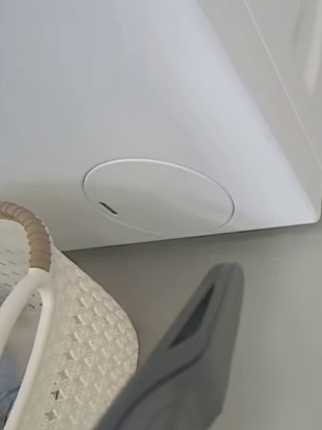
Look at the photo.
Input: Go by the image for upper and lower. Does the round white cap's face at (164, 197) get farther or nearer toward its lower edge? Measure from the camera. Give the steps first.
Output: Normal (right, down, forward): (-0.18, 0.88, -0.44)
Result: Farther
